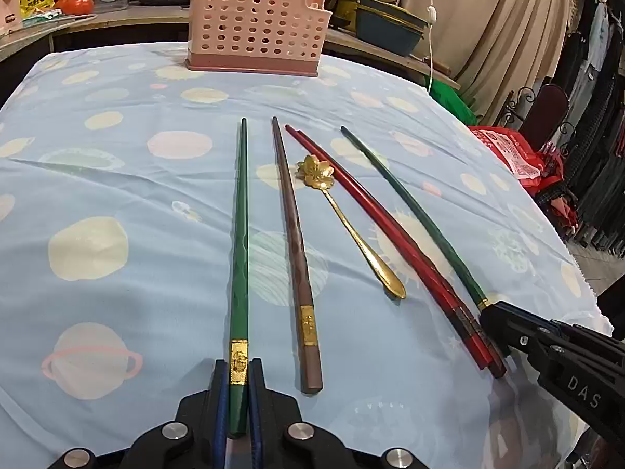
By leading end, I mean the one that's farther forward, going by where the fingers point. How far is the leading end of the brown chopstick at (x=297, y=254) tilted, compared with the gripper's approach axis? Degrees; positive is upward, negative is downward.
39

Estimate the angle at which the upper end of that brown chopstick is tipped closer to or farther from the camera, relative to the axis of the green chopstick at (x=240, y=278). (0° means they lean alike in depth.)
0°

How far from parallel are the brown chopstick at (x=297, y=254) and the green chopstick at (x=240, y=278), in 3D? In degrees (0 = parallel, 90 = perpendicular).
1°

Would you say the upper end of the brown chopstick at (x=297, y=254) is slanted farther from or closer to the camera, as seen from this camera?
Farther

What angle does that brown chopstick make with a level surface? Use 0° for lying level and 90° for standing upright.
0°

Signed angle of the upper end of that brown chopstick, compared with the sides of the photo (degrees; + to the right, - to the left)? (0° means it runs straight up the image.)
-8

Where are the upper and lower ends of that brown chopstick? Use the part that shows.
(x=273, y=117) and (x=313, y=393)

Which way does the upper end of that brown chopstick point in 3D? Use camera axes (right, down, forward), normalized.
[-0.14, -0.71, 0.69]

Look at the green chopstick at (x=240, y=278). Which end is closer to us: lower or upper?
Lower

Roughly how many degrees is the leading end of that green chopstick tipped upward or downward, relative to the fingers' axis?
39° up

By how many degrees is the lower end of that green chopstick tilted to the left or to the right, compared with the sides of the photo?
1° left

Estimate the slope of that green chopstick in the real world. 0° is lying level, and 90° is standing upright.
0°

